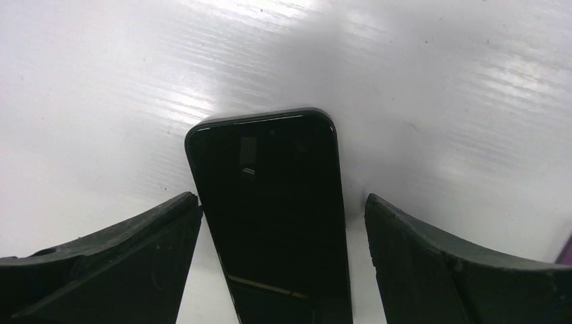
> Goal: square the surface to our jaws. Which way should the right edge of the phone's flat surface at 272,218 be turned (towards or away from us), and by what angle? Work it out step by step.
Normal (right, down, forward): x=-0.10, y=0.39, z=-0.92
Line between the fingertips: x=1.00, y=0.00, z=-0.03
Result: Turn it 4° away from us.
